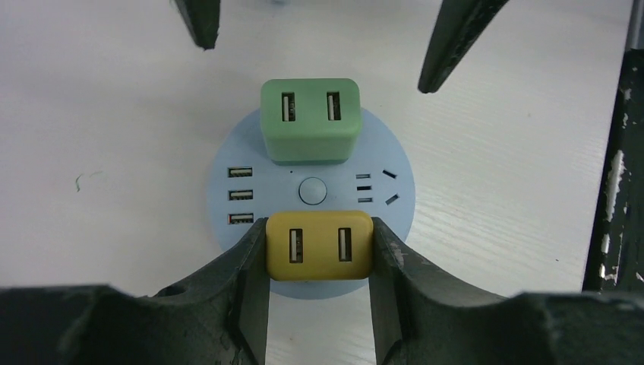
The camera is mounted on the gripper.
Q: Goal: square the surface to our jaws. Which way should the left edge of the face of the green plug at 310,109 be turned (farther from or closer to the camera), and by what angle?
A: turn it farther from the camera by 3°
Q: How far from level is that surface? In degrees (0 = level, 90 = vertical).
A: 6°
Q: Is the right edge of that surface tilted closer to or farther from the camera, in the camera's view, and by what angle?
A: 0°
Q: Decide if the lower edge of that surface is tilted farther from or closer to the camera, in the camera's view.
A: closer
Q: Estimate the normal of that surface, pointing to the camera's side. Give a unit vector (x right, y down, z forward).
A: [0.03, -0.13, -0.99]
